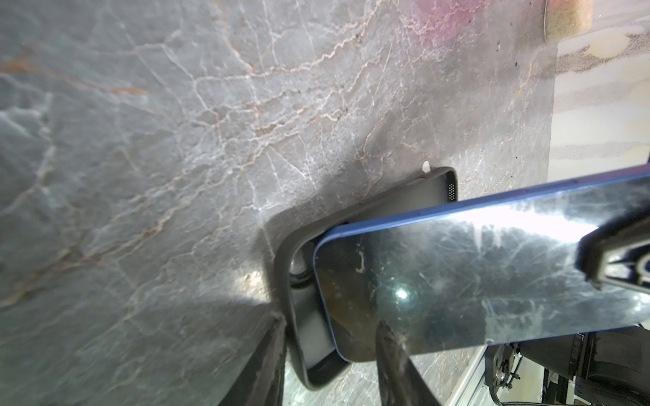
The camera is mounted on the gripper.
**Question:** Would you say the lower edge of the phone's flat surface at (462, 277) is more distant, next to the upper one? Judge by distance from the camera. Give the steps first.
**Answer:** Normal (right, down, forward): [-0.06, 0.29, -0.95]
Result: yes

